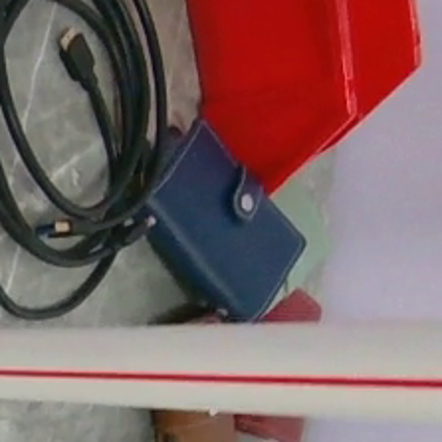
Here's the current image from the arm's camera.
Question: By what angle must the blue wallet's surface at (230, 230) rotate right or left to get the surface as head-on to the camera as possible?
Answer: turn it 51 deg left

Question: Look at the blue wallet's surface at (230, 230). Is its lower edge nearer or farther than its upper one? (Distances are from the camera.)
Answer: nearer

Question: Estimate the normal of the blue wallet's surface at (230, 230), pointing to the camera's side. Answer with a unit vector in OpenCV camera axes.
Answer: (0.76, -0.20, -0.62)

